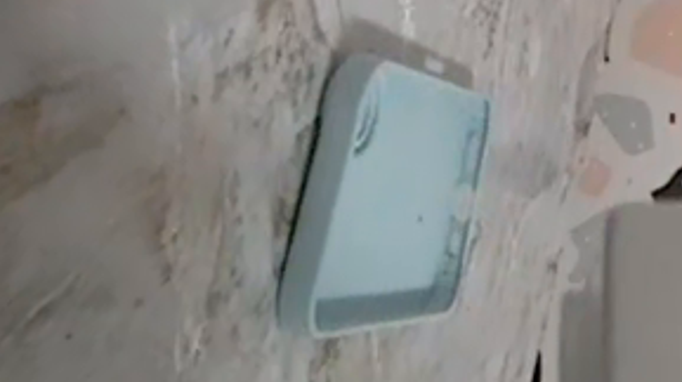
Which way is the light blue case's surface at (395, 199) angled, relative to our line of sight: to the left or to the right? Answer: right
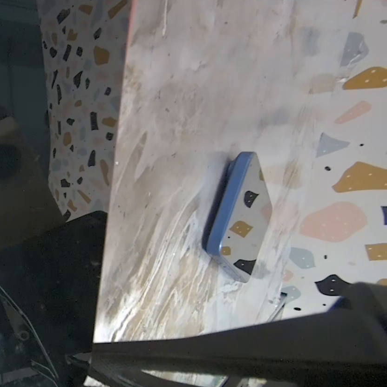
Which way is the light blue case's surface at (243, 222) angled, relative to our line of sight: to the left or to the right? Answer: right
